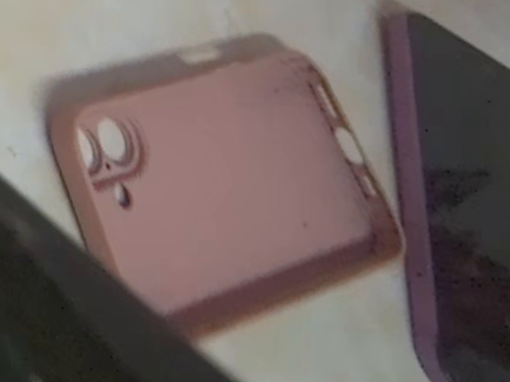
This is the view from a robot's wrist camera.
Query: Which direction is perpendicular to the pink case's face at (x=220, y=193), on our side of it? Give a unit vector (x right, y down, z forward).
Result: (0.81, -0.11, -0.58)
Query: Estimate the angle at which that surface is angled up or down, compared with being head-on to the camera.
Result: 9 deg up
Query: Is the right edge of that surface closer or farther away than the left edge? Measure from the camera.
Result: farther away
